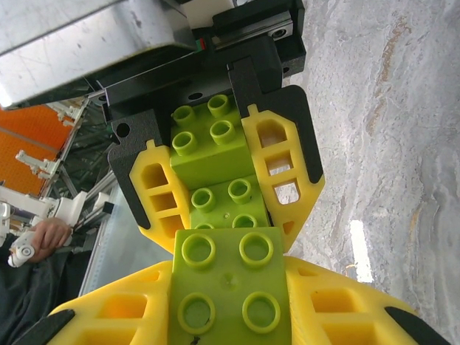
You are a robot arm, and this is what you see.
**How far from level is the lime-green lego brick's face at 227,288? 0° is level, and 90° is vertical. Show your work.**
Normal (right, down, forward): x=-0.06, y=-0.57, z=-0.82
Up: x=-0.76, y=-0.39, z=-0.52
Result: 46°

